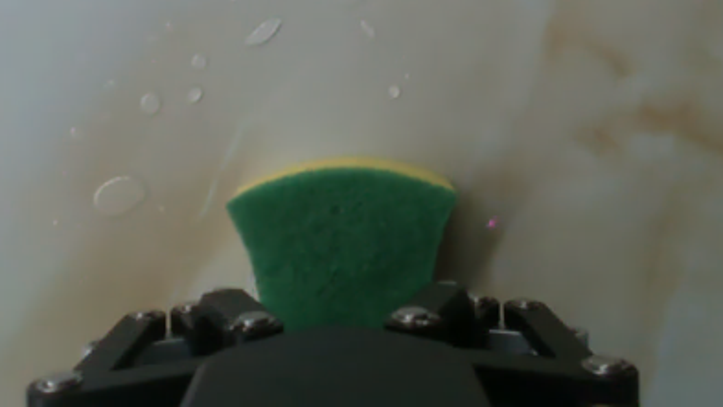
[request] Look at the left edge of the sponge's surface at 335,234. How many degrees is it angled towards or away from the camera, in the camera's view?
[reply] towards the camera by 2 degrees
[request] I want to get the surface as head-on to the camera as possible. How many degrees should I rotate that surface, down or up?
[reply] turn it up by 12 degrees
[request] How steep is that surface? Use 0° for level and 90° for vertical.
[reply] 4 degrees
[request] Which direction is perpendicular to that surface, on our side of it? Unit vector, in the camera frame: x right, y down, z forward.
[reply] [0.07, 0.17, -0.98]
